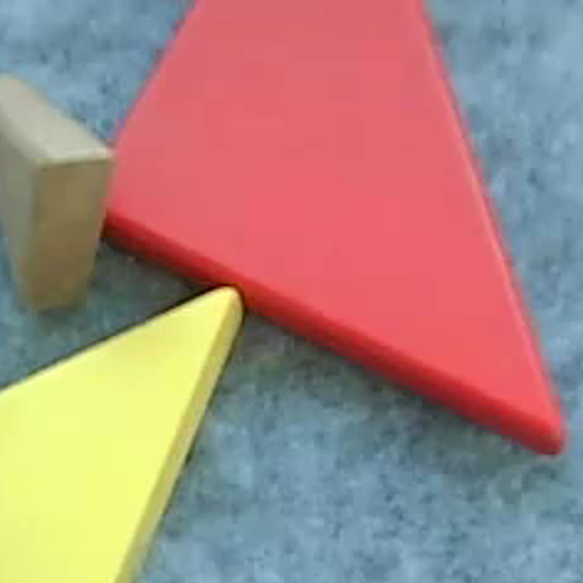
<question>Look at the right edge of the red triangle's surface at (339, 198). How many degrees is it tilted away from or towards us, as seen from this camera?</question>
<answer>2° towards us</answer>
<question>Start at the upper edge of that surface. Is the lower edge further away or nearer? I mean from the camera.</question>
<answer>nearer</answer>
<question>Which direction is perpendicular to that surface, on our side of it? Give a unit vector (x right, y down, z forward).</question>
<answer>x=-0.06, y=-0.39, z=-0.92</answer>
